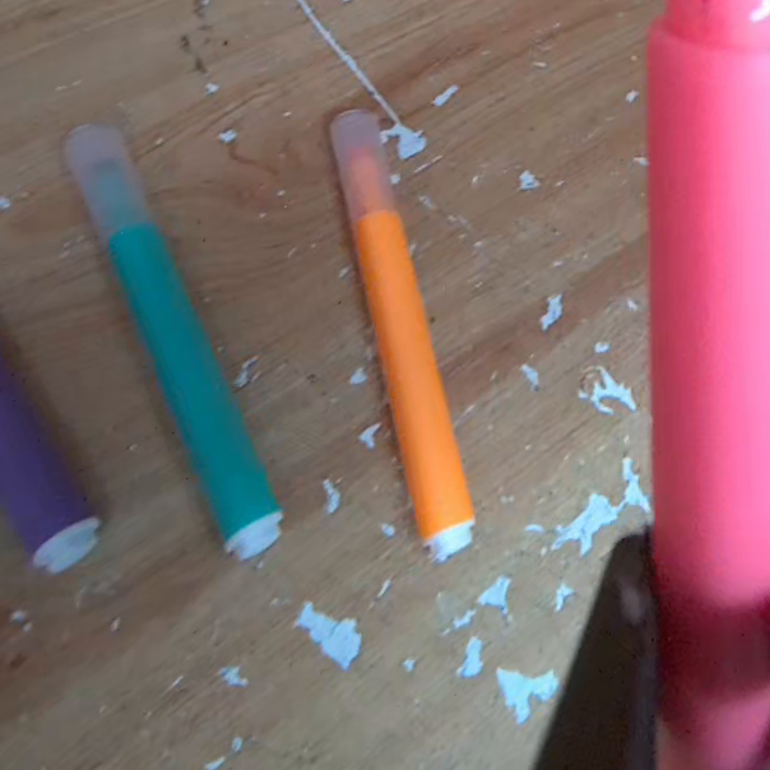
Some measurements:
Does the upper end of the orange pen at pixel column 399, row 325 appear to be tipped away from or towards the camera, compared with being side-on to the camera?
Away from the camera.

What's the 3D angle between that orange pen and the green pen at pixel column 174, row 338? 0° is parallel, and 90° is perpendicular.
12°.

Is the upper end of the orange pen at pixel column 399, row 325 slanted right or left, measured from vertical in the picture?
Left.

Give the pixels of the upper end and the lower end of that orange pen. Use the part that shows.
column 348, row 111 and column 454, row 555

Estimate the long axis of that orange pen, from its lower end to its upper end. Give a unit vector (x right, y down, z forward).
[-0.27, -0.94, 0.19]

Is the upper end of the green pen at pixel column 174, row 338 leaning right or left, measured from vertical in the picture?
Left.

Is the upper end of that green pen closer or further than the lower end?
Further.

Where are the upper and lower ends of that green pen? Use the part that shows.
column 86, row 125 and column 261, row 551

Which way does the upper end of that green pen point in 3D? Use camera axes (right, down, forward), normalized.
[-0.47, -0.86, 0.21]

